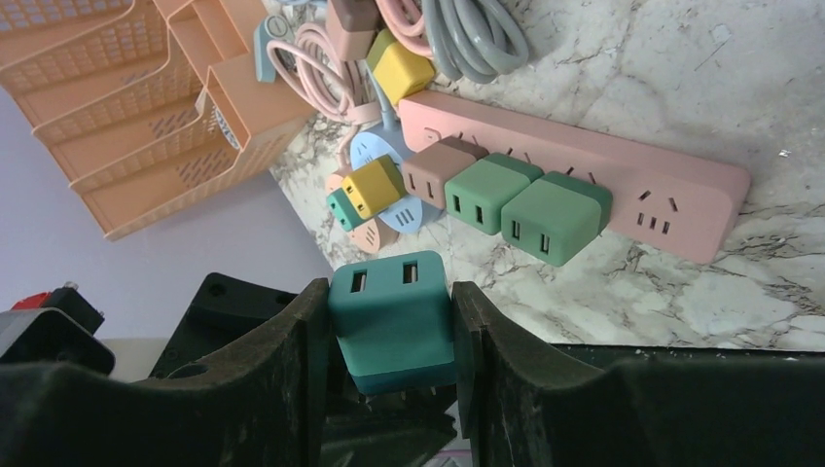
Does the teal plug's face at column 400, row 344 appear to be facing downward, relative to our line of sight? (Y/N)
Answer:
Y
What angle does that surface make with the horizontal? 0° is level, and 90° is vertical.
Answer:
51°
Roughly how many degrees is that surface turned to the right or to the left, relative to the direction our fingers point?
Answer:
1° right
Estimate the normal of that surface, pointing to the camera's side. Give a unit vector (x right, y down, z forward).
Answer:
(0.01, 0.48, -0.88)
